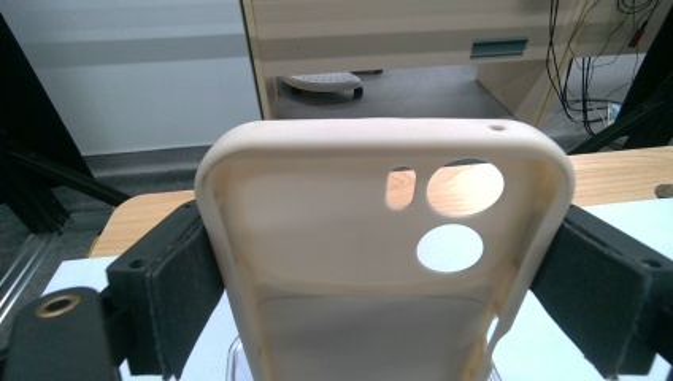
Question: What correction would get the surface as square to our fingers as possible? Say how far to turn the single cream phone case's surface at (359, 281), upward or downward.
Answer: turn it upward by 13 degrees

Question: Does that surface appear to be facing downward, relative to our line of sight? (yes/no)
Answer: yes

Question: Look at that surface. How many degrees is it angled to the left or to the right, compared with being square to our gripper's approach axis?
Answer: to the right by 1 degree

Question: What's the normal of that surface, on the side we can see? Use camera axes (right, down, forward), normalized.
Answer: x=0.01, y=0.51, z=-0.86

